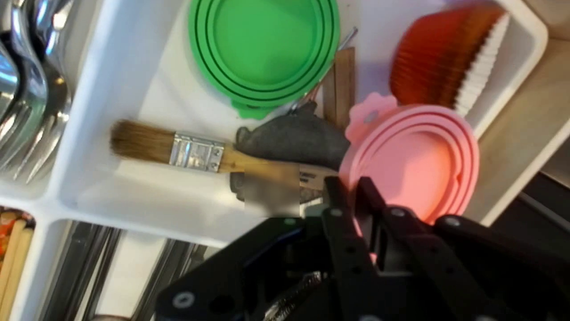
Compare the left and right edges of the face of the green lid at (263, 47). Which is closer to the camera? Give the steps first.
Normal (right, down, forward): (0.24, 0.43, -0.87)
Result: the left edge
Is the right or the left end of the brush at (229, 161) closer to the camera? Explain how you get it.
Ends: right (335, 183); left (110, 136)
Axis, left to right (right, down, forward): (0.92, 0.21, 0.32)
Result: the left end
